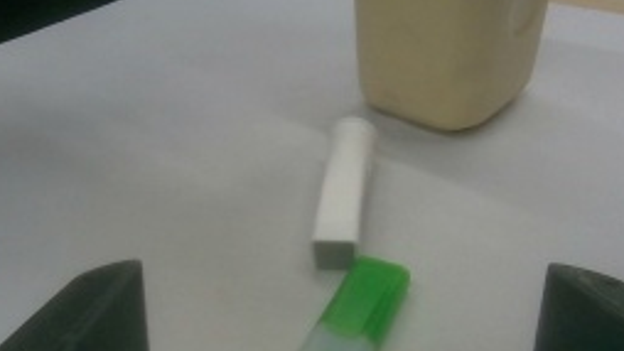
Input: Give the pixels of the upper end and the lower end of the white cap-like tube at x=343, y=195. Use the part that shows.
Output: x=357, y=118 and x=329, y=270
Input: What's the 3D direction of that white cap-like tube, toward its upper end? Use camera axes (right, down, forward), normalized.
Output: (0.16, -0.62, 0.76)
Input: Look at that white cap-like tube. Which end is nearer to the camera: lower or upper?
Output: The lower end
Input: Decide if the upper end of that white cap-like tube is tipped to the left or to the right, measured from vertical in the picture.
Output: To the right
